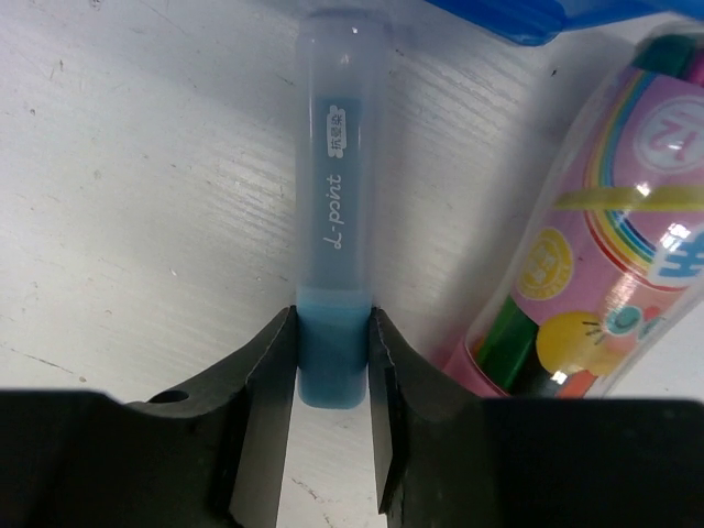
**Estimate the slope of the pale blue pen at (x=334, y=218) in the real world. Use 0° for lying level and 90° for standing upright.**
5°

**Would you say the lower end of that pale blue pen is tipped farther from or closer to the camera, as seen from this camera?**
farther

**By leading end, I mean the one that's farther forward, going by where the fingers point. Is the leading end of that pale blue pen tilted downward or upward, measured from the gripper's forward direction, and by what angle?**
58° up

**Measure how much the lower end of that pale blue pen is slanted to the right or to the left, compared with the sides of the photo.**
2° left

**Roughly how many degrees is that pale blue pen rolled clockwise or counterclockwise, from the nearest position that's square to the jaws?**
2° CW

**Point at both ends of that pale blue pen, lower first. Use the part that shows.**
(x=329, y=407) and (x=341, y=10)

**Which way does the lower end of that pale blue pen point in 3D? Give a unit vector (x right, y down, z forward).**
(-0.04, 0.95, 0.31)

